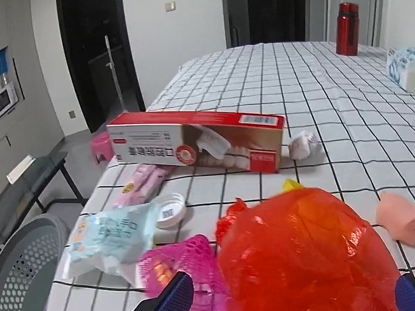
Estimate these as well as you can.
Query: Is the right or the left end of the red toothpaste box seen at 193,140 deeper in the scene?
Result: the left end
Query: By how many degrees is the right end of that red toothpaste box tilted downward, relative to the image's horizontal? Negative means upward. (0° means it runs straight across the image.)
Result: 0
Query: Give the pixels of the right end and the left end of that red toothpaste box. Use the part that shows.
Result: 281,143 and 106,142
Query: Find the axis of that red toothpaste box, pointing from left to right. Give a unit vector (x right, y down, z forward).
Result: [0.94, 0.04, -0.33]
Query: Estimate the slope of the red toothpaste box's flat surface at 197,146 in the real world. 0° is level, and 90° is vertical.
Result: 85 degrees
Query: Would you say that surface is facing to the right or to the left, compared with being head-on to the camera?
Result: to the left
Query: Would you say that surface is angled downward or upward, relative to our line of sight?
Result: downward
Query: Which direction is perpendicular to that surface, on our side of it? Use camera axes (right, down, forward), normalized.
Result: [-0.31, 0.50, -0.81]
